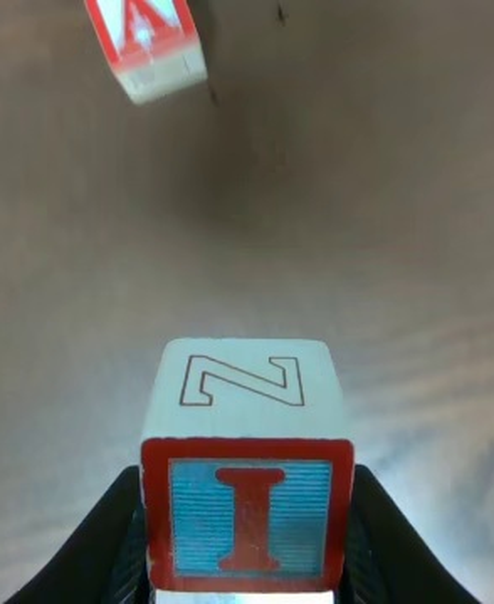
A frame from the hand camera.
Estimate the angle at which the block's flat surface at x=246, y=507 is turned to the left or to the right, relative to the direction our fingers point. 1 degree left.
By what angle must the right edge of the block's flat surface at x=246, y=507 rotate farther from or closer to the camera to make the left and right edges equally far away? Turn it 1 degree farther from the camera.
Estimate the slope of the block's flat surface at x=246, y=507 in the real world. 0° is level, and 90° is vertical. 13 degrees.
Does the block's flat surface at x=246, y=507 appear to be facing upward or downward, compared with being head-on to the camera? Down.
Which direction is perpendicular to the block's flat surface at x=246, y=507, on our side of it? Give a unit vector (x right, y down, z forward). [-0.01, 0.27, -0.96]
